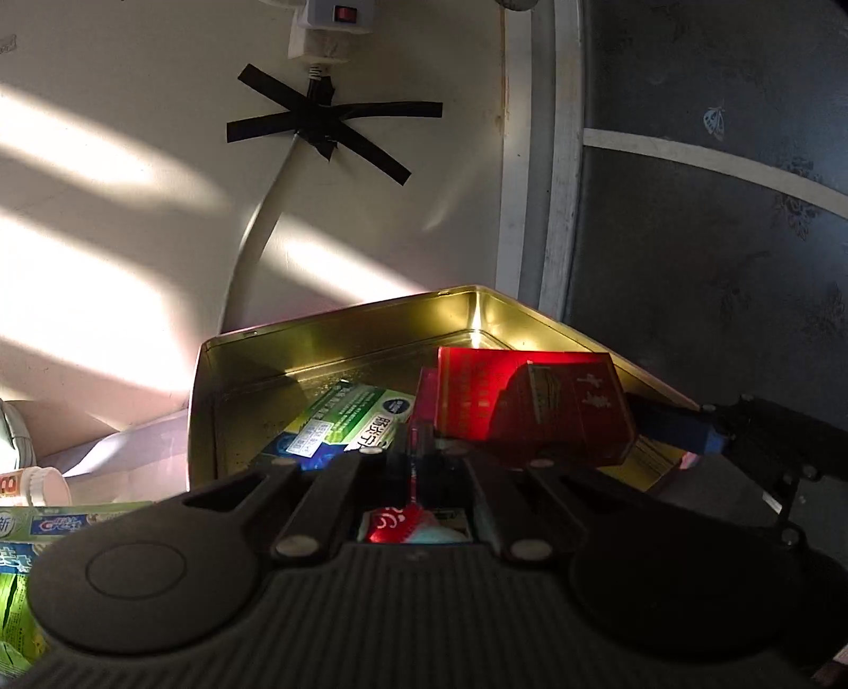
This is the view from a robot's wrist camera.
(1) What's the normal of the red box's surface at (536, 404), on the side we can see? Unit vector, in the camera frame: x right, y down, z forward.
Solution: (-0.01, -0.72, -0.69)
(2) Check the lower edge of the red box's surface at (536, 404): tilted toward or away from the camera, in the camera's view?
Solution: toward
